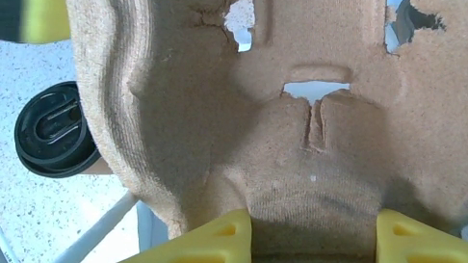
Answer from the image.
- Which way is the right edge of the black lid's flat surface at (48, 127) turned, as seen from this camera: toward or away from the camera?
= Toward.
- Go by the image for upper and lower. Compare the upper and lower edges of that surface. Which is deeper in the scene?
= Upper.
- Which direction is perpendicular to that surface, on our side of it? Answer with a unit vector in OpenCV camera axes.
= [-0.29, -0.17, -0.94]
